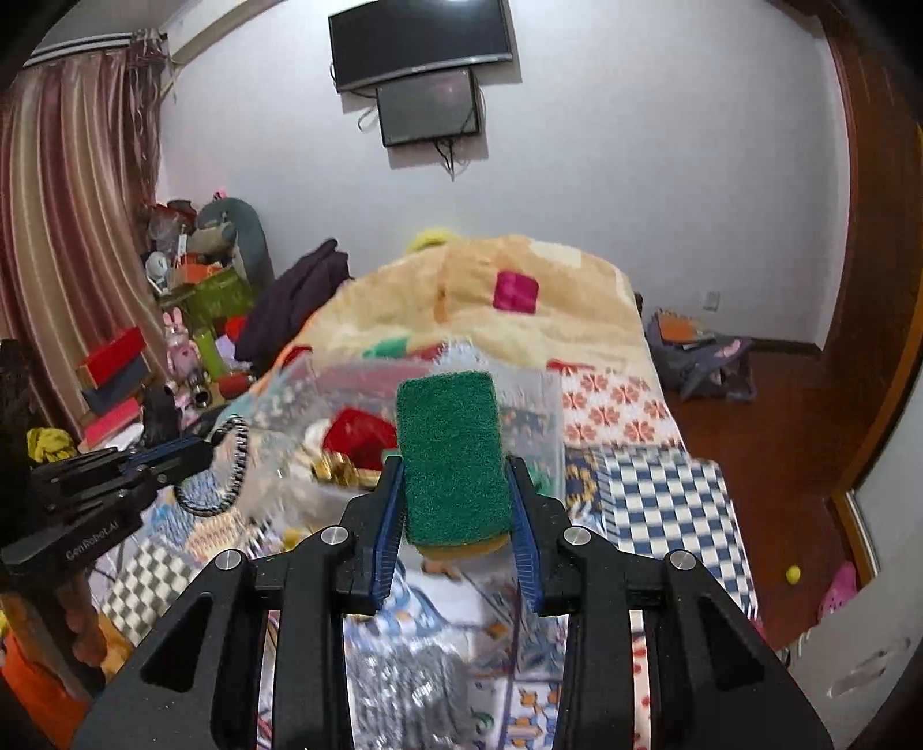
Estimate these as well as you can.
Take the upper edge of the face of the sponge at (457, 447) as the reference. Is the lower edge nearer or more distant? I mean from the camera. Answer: Nearer.
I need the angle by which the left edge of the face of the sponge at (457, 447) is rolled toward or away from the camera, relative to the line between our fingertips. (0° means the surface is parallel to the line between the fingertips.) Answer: Away by 9°.
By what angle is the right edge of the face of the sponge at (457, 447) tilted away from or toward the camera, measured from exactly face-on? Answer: Toward by 9°.
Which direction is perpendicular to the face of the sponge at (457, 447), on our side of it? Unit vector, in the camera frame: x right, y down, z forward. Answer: [-0.13, -0.58, -0.80]
